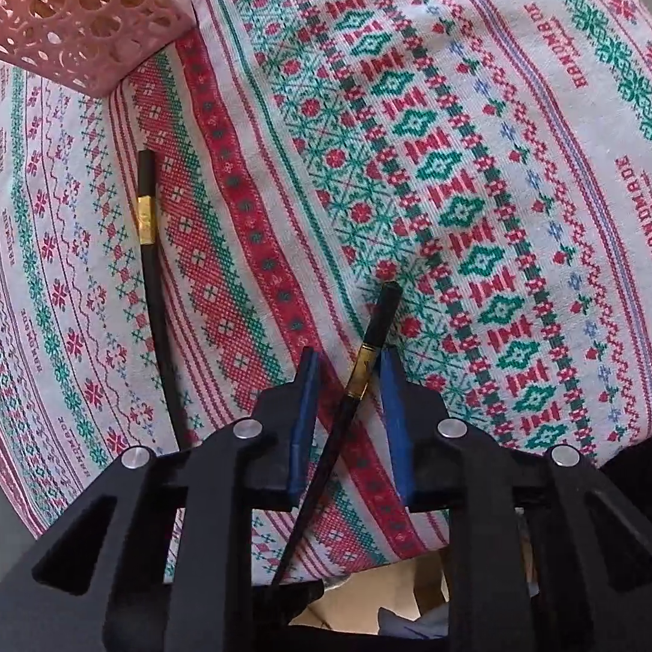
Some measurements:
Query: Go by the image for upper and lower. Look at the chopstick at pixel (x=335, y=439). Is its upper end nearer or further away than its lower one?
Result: nearer
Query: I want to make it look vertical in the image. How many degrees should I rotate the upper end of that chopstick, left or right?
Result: turn it 22° left
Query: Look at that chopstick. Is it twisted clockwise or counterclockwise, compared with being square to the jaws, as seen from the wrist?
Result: clockwise
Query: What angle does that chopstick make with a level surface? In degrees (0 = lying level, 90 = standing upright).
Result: 1°
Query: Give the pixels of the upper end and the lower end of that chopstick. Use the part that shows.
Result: (x=394, y=282) and (x=272, y=590)
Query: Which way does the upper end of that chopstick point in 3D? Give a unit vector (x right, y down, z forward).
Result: x=0.30, y=-0.91, z=-0.28
